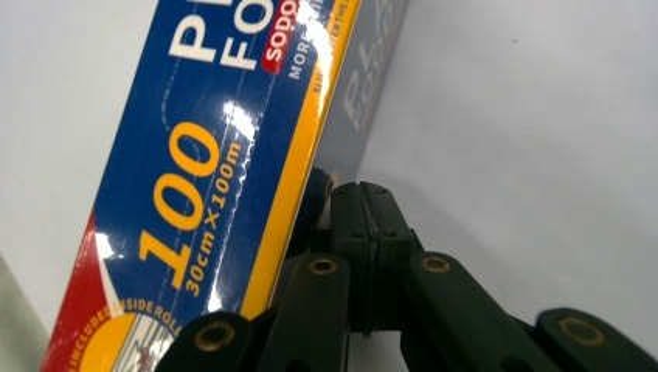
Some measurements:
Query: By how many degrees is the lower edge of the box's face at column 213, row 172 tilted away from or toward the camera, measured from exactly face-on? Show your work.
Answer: Normal (right, down, forward): (-0.21, -0.06, -0.98)
Result: Toward by 6 degrees.
